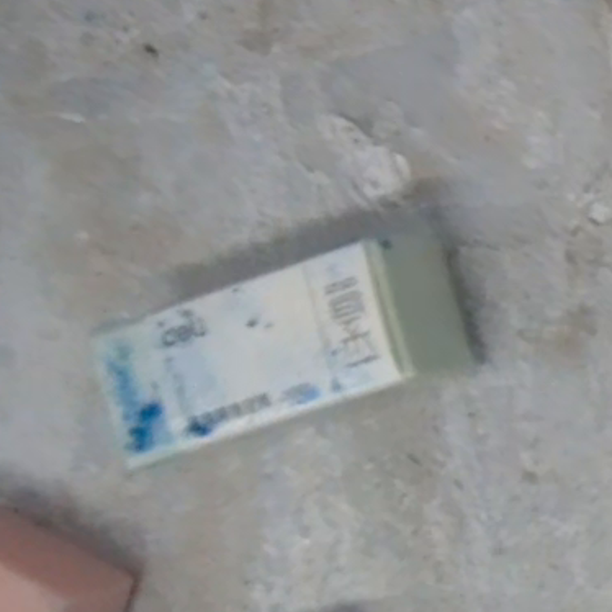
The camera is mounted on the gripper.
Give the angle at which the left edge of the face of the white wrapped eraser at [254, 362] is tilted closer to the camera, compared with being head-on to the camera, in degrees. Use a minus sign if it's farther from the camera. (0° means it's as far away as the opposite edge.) -47
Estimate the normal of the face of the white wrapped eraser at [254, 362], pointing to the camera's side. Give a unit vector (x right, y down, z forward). x=-0.71, y=0.07, z=-0.70
